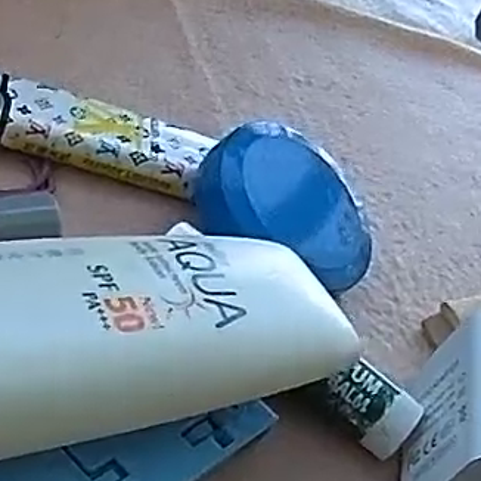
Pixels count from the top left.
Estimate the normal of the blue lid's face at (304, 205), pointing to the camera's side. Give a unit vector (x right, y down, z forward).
x=0.58, y=-0.47, z=-0.67
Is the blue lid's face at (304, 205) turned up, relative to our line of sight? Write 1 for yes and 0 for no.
1
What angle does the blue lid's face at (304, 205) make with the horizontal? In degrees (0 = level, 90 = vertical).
17°
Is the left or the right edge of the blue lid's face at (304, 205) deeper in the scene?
right
